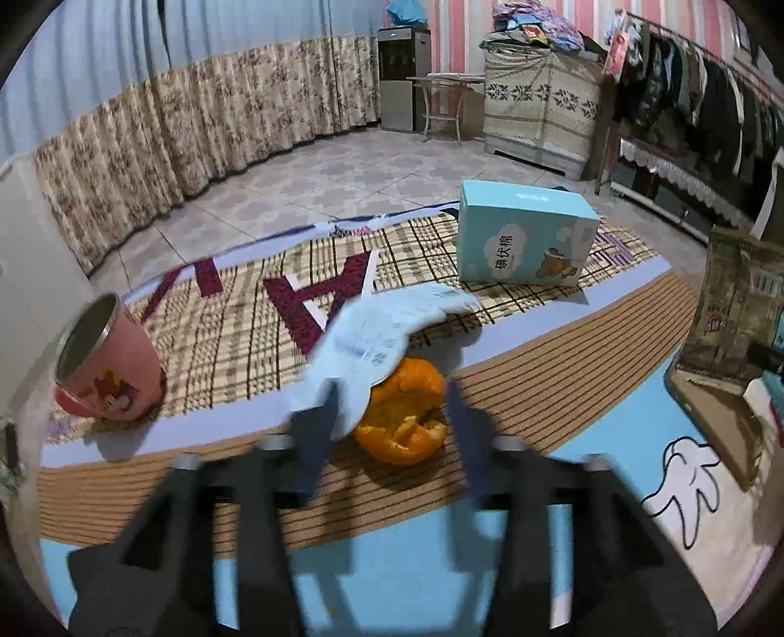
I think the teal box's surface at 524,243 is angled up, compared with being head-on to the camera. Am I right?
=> no
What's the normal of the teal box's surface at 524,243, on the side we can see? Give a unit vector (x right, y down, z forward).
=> (-0.11, 0.71, -0.69)
